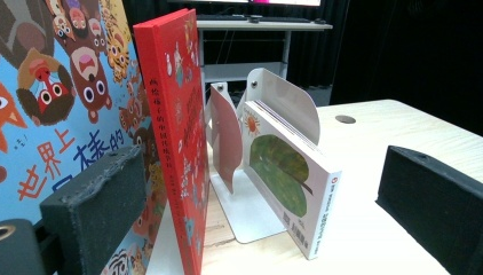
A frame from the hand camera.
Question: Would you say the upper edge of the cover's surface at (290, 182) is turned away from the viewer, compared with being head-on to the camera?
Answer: nope

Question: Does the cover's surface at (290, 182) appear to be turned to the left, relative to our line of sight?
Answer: yep

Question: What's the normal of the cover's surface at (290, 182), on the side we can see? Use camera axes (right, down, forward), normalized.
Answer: x=-0.91, y=0.21, z=-0.36

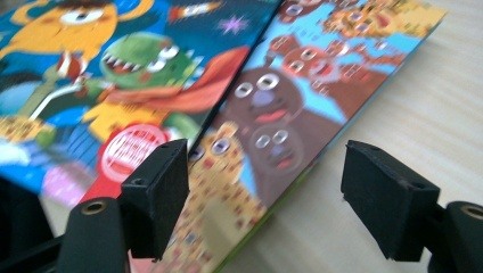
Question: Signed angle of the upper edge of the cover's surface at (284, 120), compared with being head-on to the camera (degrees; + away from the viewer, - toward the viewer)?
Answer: 37

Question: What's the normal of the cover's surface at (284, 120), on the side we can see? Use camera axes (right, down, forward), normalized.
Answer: x=-0.08, y=-0.54, z=-0.83

